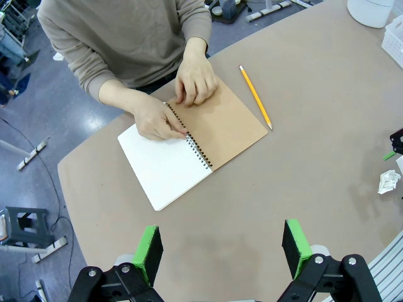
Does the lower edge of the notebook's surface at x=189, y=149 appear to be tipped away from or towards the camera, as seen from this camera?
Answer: Towards the camera
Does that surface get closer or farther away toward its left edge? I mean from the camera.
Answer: Farther away
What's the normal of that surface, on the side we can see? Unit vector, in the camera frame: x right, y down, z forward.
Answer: x=-0.22, y=-0.33, z=-0.92
